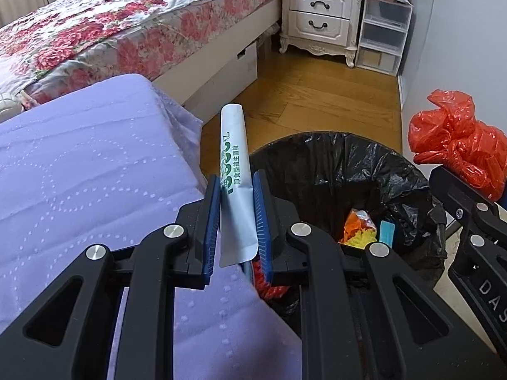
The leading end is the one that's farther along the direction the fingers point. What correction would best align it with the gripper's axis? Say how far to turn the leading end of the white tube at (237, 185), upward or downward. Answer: turn it downward by 31 deg
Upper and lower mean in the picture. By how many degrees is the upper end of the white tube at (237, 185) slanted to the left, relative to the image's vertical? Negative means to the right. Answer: 2
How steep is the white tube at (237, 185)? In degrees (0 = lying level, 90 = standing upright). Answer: 6 deg
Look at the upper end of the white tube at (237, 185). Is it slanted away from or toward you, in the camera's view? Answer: away from me
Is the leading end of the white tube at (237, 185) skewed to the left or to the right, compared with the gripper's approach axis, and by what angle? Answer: to the left by 2 deg
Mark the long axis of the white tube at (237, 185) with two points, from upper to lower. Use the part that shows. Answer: (233, 104) and (240, 266)
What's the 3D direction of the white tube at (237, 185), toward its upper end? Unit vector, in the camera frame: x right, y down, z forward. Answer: [-0.07, -0.88, 0.46]
